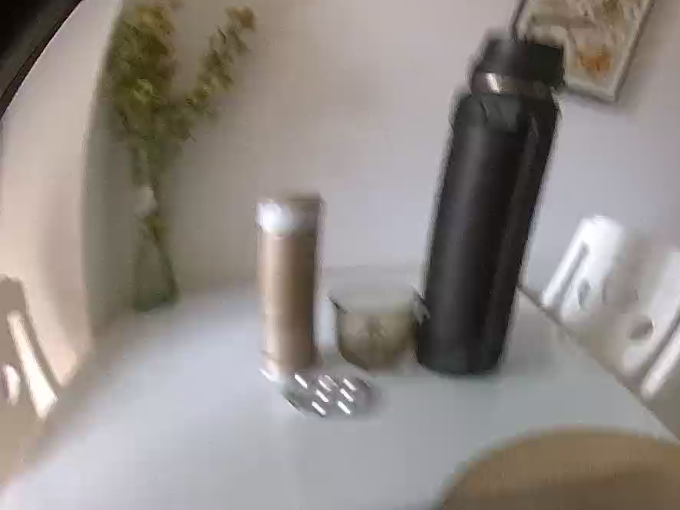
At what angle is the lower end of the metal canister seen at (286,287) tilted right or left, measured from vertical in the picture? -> Left by 1°
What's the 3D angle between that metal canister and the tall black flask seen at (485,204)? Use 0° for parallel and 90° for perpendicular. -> 1°
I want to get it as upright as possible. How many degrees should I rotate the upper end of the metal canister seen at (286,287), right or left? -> 0°
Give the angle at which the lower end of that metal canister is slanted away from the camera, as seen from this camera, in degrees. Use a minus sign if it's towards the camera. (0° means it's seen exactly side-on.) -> 18
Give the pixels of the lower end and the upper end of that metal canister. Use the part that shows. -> (289,379) and (291,195)
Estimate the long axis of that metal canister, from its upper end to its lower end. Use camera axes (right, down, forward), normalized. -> [-0.03, 0.97, 0.24]
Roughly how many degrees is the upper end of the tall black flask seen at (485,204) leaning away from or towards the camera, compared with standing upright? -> Away by 1°
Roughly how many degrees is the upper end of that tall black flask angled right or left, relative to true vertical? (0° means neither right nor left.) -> 0°
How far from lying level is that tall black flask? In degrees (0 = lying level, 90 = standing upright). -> 89°
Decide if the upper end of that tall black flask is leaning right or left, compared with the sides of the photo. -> Right
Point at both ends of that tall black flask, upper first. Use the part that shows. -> (529,41) and (456,374)
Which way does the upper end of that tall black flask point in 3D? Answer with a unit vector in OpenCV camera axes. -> [0.03, -0.97, -0.22]
